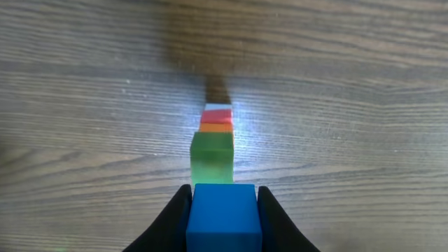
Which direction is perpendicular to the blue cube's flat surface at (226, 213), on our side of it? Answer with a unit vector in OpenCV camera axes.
x=0.01, y=-0.88, z=-0.47
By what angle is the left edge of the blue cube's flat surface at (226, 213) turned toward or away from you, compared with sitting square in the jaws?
0°
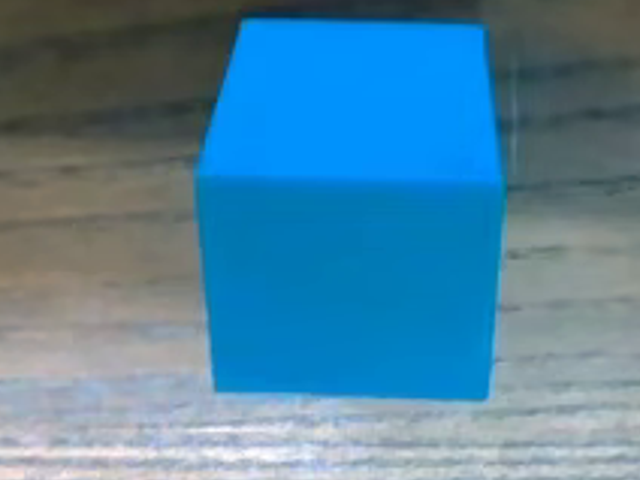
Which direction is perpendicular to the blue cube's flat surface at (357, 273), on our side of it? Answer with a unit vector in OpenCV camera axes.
x=-0.08, y=0.62, z=-0.78
